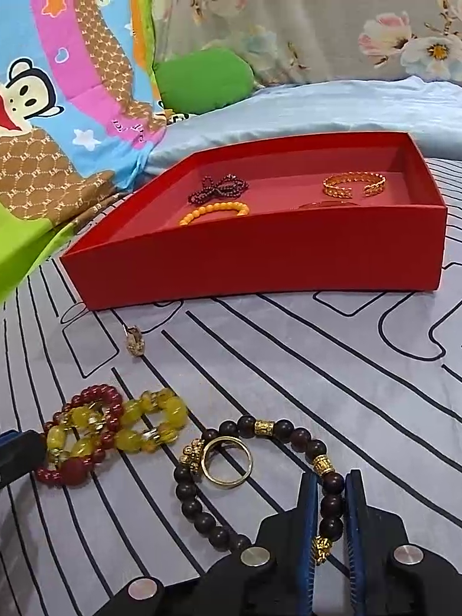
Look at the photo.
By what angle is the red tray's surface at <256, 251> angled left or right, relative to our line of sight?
15 degrees left.
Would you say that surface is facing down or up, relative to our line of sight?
Down.
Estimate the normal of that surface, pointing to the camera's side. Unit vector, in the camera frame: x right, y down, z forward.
(-0.26, 0.64, -0.72)
